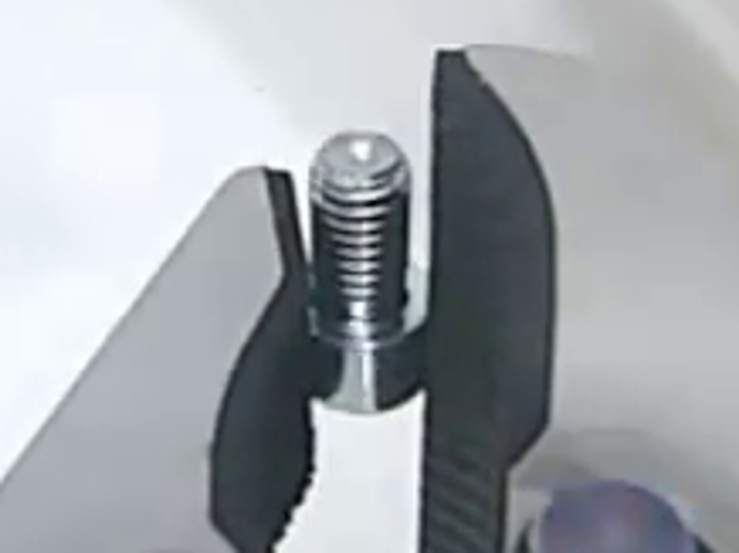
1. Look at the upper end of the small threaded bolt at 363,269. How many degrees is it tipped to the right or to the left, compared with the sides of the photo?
Left by 4 degrees
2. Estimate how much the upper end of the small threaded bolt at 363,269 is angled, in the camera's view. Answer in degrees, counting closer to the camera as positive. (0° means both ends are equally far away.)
13
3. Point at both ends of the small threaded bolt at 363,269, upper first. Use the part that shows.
354,130 and 373,412
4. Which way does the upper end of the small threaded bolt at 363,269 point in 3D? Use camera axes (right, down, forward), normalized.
[-0.07, -0.97, -0.23]
